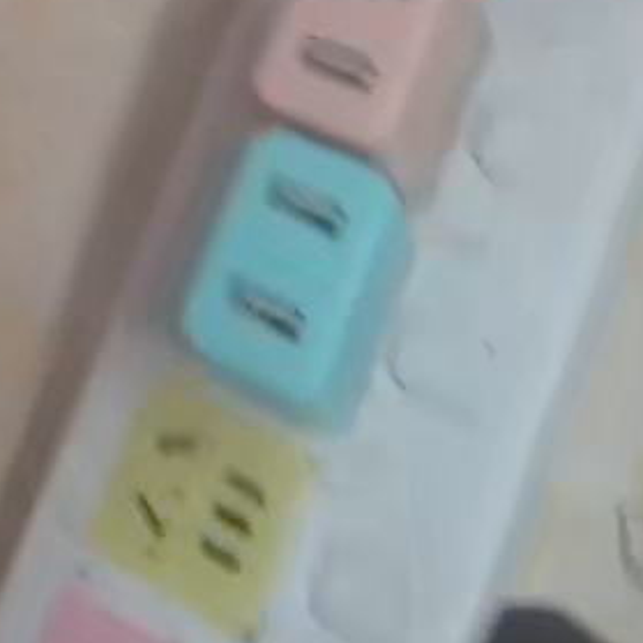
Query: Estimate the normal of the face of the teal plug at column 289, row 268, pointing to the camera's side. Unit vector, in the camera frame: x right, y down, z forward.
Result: x=-0.07, y=-0.13, z=-0.99
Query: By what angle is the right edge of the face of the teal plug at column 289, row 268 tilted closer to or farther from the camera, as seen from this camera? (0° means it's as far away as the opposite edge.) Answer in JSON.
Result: {"direction": "closer", "degrees": 5}
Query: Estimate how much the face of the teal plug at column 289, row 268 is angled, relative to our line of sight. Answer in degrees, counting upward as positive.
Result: 9
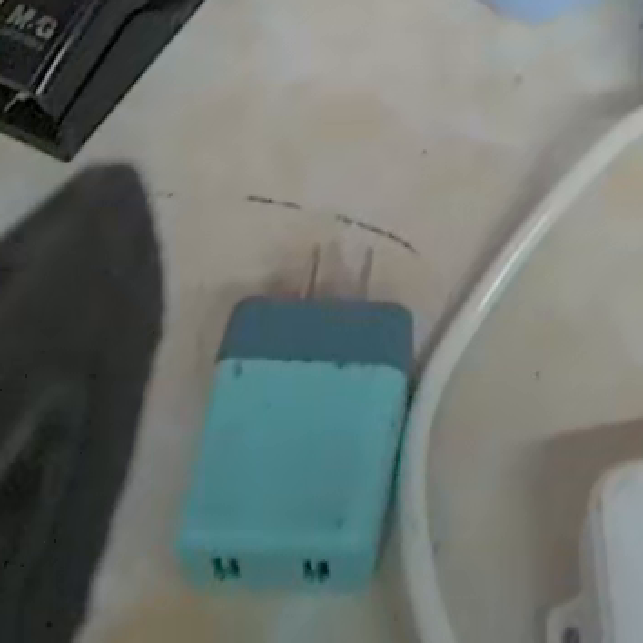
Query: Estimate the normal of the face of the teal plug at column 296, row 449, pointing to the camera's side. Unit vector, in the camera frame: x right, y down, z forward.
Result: x=-0.10, y=-0.35, z=-0.93
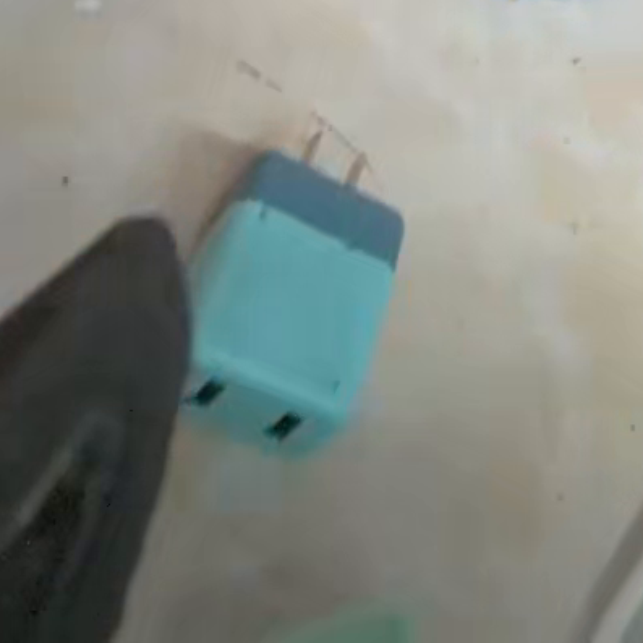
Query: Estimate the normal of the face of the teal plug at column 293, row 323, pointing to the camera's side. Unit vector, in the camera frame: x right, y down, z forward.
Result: x=0.38, y=-0.30, z=-0.87
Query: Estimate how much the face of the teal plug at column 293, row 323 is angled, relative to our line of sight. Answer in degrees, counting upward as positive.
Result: 19
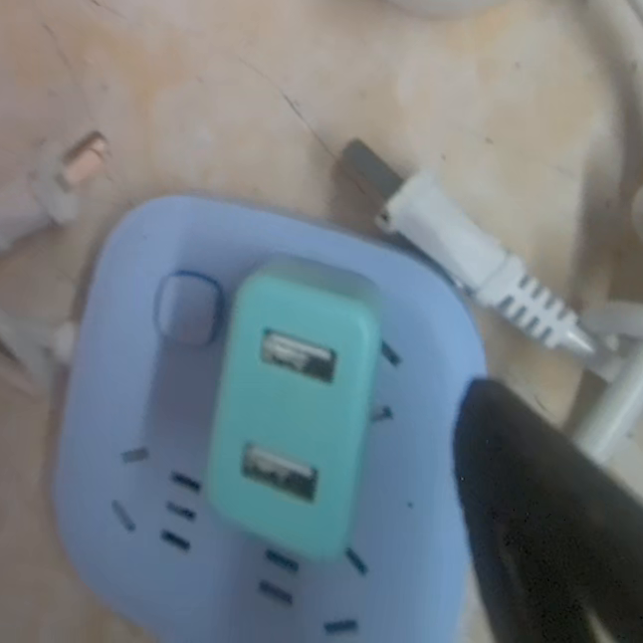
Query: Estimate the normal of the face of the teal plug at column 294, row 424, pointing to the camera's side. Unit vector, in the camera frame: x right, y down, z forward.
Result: x=-0.11, y=0.24, z=-0.96
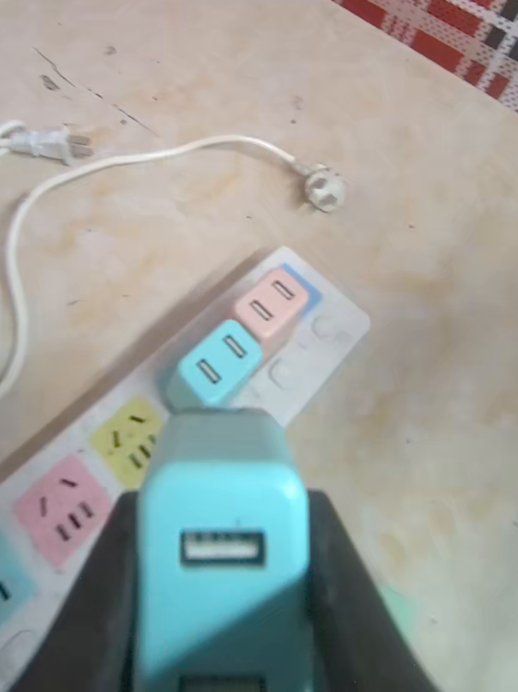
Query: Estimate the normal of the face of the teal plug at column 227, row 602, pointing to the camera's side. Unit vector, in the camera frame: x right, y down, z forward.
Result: x=0.07, y=0.10, z=-0.99
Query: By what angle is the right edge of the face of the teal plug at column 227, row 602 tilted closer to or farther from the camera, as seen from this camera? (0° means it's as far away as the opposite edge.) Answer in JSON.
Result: {"direction": "farther", "degrees": 1}
